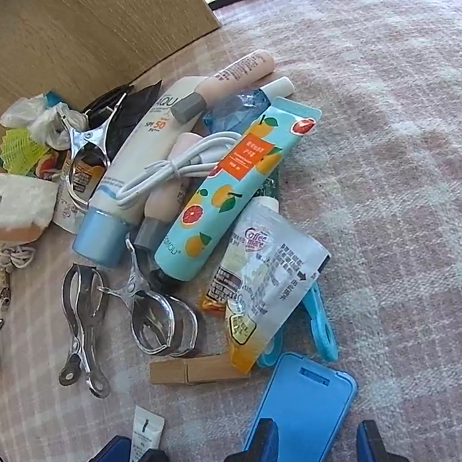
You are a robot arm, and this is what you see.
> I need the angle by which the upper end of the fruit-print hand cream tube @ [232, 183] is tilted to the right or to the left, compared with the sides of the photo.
right by 36°
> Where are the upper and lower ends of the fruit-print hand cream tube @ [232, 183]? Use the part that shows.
[303, 97] and [171, 277]
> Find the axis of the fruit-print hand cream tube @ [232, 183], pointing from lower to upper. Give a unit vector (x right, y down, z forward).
[0.55, -0.84, 0.00]
